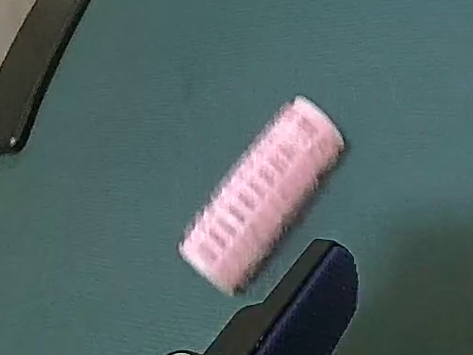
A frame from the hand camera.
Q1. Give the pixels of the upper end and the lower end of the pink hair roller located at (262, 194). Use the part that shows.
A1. (323, 112) and (205, 278)

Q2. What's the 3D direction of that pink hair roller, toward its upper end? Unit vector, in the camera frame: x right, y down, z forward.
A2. x=0.62, y=-0.78, z=0.09

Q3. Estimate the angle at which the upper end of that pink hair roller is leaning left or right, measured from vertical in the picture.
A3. 35° right.

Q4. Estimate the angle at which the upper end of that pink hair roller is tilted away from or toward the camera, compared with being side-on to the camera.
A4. 6° away.

